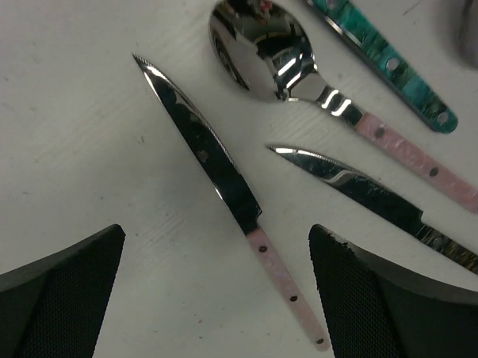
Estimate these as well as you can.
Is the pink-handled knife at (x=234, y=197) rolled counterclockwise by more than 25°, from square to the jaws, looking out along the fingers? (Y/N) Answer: Y
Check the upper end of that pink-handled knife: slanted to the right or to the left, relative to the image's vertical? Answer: Left
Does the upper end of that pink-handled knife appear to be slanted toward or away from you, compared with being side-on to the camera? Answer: Toward
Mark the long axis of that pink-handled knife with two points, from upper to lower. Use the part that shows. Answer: (x=145, y=48) and (x=326, y=349)
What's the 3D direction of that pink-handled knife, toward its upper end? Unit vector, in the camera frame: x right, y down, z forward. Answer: (-0.48, -0.83, -0.29)
